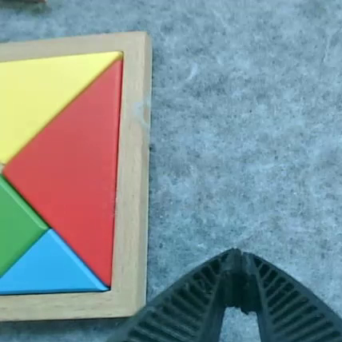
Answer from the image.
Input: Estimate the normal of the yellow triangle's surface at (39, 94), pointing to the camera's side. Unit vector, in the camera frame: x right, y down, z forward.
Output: [-0.30, -0.29, -0.91]
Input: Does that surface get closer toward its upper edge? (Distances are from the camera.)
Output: No.
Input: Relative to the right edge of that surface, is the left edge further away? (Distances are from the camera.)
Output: Yes.
